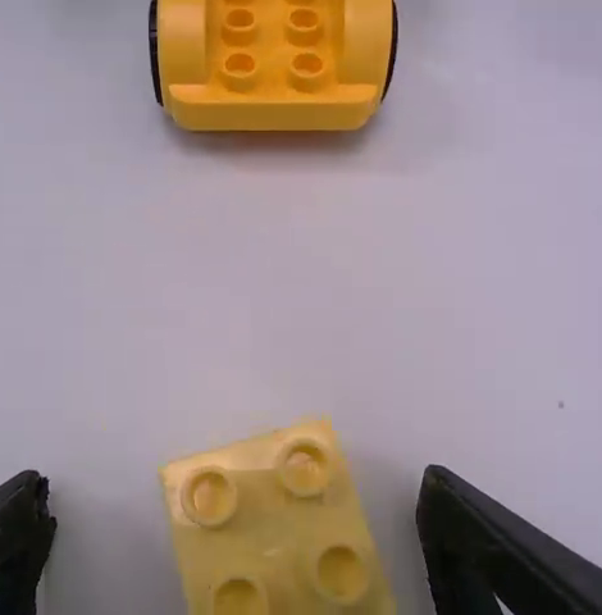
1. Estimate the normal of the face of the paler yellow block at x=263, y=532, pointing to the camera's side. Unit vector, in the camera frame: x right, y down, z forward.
x=0.13, y=-0.44, z=-0.89
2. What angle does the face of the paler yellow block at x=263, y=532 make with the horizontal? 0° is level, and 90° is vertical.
2 degrees
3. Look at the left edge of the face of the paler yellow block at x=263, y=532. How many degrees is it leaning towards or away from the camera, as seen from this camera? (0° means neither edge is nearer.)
4 degrees towards the camera
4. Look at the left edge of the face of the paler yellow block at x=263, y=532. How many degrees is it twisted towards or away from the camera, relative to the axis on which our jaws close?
1 degree towards the camera
